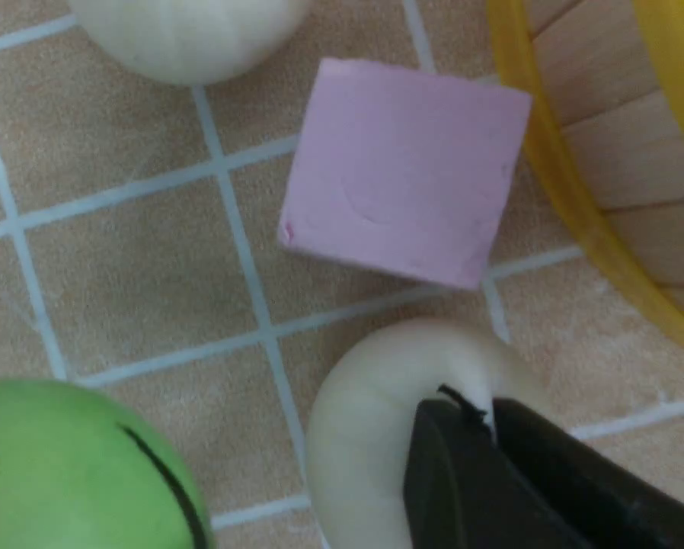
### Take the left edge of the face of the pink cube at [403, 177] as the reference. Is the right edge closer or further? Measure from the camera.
Further

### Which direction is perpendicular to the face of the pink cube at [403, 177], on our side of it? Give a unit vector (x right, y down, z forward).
(0.10, 0.05, -0.99)

